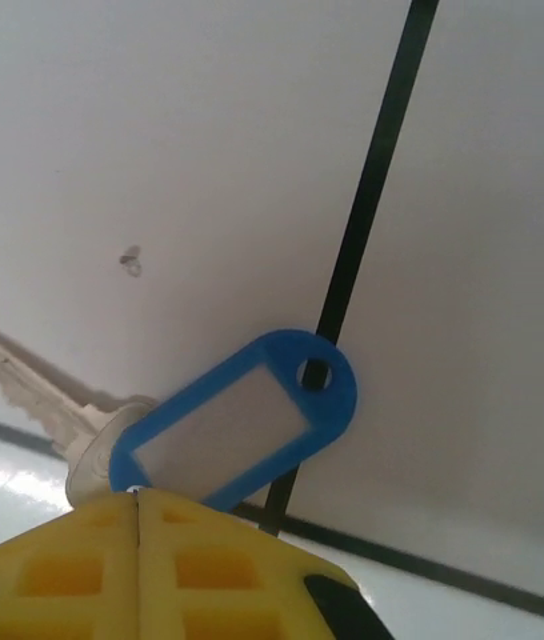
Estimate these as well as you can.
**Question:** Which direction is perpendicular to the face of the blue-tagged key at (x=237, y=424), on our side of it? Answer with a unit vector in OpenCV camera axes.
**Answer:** [0.04, 0.11, -0.99]

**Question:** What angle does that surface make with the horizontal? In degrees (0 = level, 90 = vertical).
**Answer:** 3 deg

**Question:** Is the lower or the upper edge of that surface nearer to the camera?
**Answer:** the upper edge

